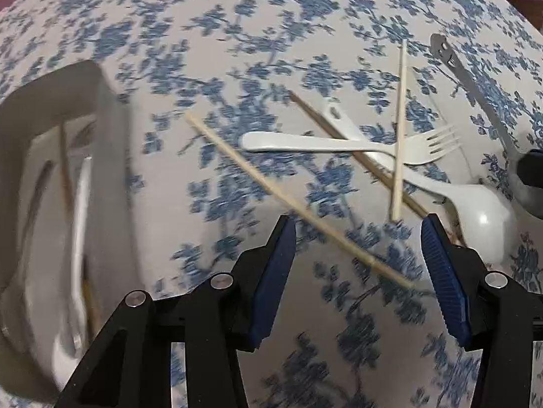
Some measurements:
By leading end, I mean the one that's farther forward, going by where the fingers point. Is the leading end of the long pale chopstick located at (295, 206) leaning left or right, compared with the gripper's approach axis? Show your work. Ends: left (185, 112); right (412, 289)
Axis, right to left (right, down, forward): x=-0.75, y=-0.60, z=0.27
Fingers: x=0.25, y=-0.44, z=0.86
Result: left
